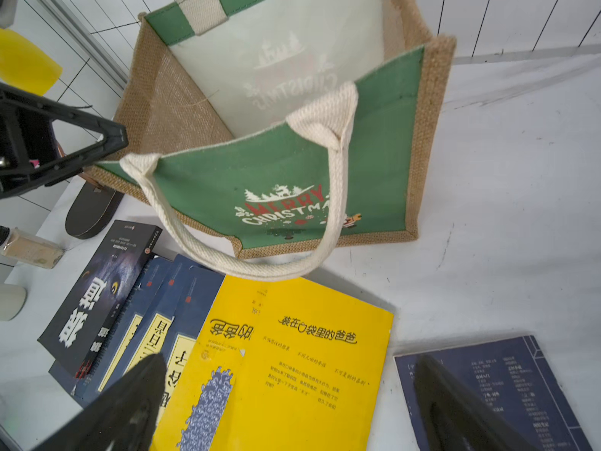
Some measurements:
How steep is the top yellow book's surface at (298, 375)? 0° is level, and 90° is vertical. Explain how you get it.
Normal (right, down, forward): x=-0.06, y=-0.38, z=-0.92
Up: x=-0.27, y=-0.42, z=-0.86
Result: 13 deg

